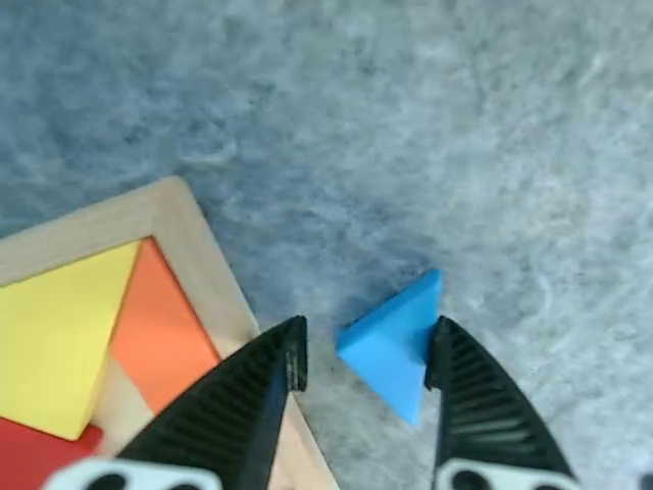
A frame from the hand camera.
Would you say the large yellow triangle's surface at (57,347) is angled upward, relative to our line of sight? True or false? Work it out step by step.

Normal (right, down, forward): x=-0.05, y=0.39, z=-0.92
Result: False

